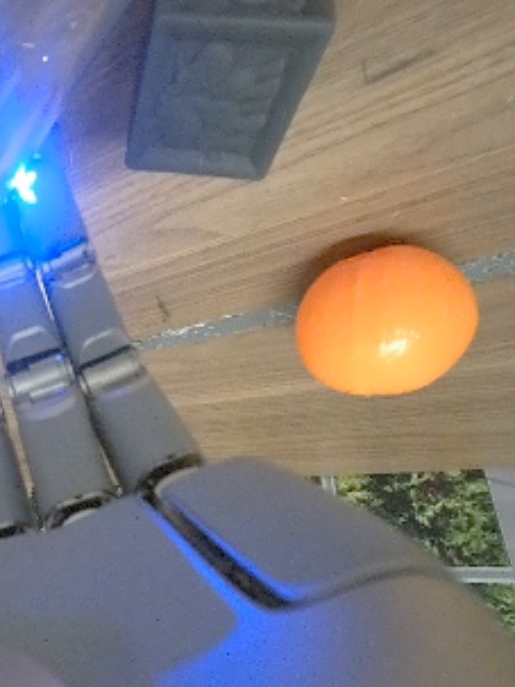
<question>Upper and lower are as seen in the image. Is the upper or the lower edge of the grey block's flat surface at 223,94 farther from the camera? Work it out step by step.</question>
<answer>Normal (right, down, forward): x=0.00, y=0.82, z=-0.58
Result: the lower edge</answer>
